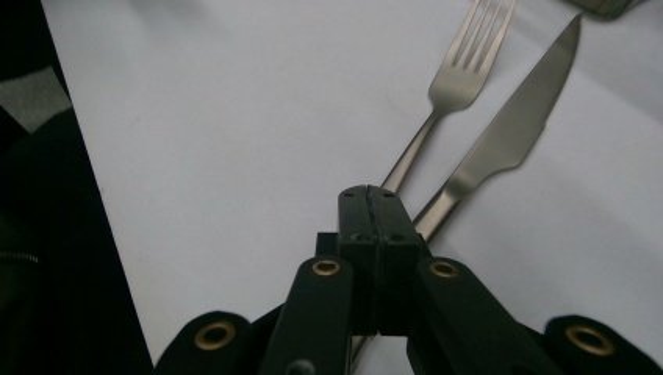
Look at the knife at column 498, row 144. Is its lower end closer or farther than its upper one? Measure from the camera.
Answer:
Closer.
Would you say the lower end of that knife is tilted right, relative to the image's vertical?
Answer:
No.
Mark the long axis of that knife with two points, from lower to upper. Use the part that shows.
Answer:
column 422, row 236 and column 596, row 24
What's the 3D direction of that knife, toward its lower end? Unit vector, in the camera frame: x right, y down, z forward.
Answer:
(-0.67, 0.70, -0.23)
